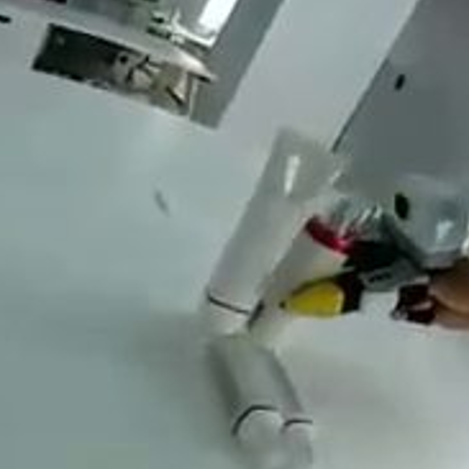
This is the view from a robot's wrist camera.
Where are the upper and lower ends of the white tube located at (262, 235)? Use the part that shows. (314, 140) and (209, 331)
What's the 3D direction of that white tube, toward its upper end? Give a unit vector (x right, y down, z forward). (0.45, -0.85, -0.30)
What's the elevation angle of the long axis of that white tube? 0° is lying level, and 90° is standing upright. 87°.
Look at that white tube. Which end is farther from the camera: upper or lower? Lower.
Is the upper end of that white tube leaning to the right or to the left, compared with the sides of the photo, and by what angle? 29° right.
